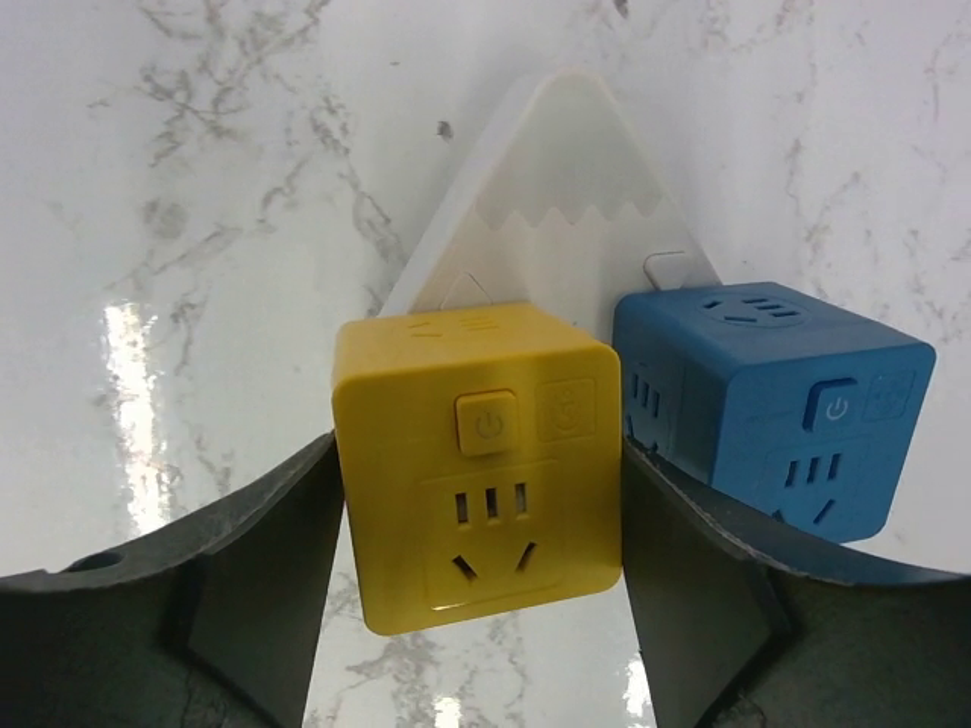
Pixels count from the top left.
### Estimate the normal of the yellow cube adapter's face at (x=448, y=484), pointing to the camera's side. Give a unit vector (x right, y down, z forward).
(0.21, 0.21, -0.96)

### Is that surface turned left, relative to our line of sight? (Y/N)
N

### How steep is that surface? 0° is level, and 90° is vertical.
4 deg

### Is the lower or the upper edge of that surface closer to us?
Upper

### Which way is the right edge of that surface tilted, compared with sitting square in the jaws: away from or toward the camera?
Away

